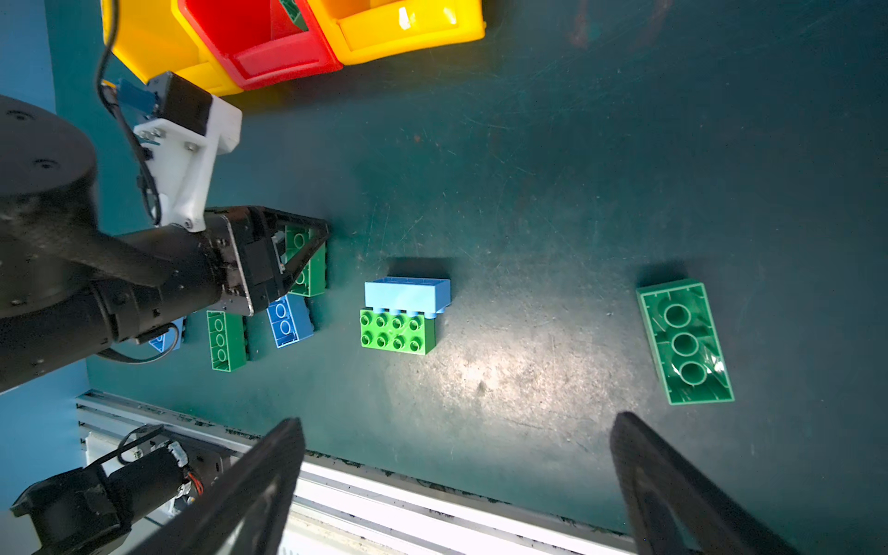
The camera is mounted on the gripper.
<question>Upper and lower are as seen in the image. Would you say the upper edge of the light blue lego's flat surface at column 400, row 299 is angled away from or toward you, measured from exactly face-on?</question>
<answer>toward</answer>
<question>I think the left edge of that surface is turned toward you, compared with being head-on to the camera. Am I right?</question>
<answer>nope</answer>
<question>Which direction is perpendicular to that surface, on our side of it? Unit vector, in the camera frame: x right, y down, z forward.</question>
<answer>[-0.38, 0.10, -0.92]</answer>
